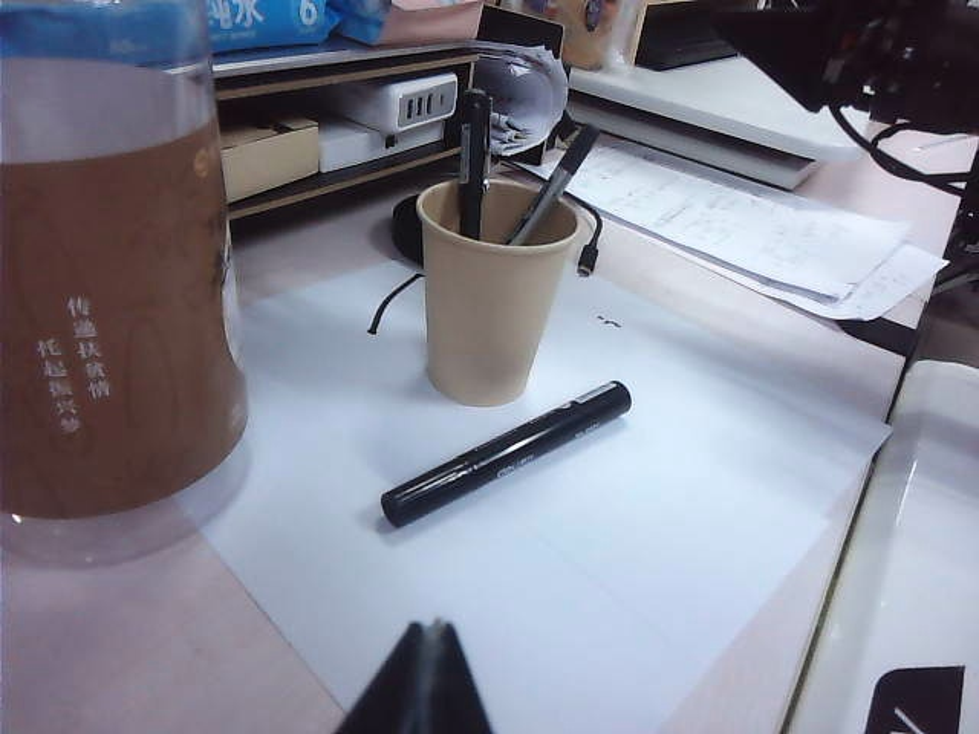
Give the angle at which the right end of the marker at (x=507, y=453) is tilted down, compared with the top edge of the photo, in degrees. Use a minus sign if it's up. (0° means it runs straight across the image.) -26
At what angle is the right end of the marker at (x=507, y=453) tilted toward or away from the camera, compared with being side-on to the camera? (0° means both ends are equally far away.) 34° away
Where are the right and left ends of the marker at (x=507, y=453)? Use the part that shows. (x=629, y=394) and (x=384, y=513)
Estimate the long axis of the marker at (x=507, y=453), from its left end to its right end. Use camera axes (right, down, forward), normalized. [0.78, -0.30, 0.56]
